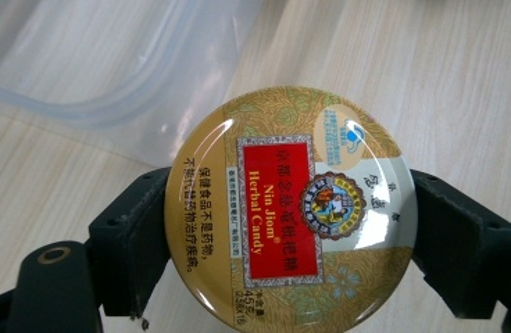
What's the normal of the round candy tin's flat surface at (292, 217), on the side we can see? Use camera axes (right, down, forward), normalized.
[-0.02, -0.09, -1.00]
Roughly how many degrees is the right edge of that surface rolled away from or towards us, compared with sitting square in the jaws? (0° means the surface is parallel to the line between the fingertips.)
1° towards us
